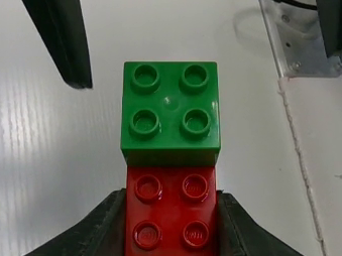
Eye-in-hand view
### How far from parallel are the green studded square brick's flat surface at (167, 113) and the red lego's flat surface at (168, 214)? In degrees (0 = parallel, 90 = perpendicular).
5 degrees.

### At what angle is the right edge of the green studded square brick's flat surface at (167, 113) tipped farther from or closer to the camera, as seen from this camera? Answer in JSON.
{"direction": "closer", "degrees": 2}

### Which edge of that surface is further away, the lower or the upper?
Upper.

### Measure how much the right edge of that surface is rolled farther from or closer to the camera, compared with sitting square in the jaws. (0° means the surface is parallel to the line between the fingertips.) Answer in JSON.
{"direction": "farther", "degrees": 2}

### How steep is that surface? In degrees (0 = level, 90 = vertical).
17 degrees.

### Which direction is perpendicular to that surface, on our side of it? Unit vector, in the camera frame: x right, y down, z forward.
x=-0.02, y=-0.37, z=-0.93

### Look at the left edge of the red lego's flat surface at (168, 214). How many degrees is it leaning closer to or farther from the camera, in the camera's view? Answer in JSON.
{"direction": "farther", "degrees": 1}

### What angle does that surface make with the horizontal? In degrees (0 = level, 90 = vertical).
18 degrees.

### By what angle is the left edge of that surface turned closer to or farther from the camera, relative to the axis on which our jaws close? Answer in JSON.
{"direction": "closer", "degrees": 2}

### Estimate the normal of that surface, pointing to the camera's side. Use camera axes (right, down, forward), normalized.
x=-0.01, y=-0.28, z=-0.96

